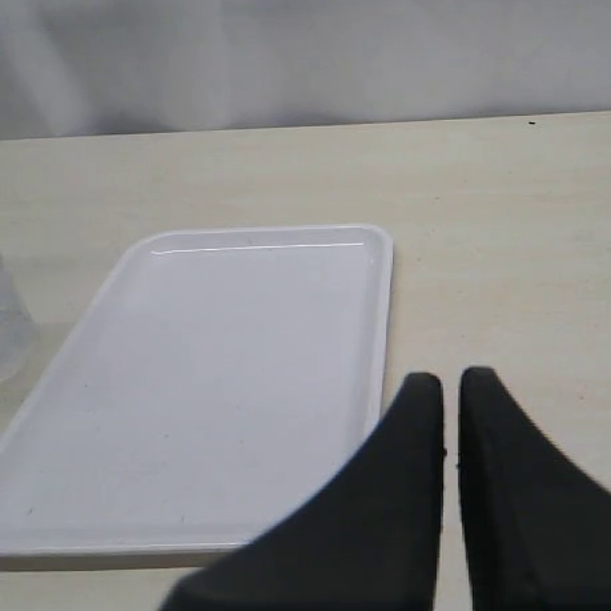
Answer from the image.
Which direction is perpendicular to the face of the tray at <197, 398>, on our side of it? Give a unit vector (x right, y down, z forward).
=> [-0.15, -0.78, -0.60]
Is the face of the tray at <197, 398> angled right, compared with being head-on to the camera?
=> no
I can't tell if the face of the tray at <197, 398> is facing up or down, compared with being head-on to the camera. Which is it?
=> up
